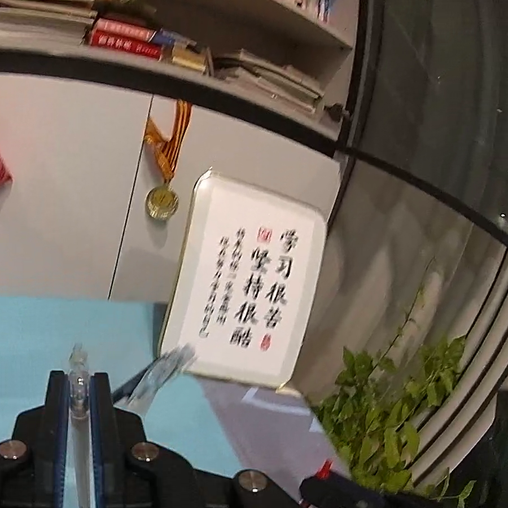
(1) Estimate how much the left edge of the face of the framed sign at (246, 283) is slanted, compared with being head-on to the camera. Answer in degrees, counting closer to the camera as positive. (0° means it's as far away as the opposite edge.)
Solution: 22
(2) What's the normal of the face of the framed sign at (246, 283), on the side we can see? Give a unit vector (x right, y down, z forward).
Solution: x=0.40, y=-0.02, z=-0.92
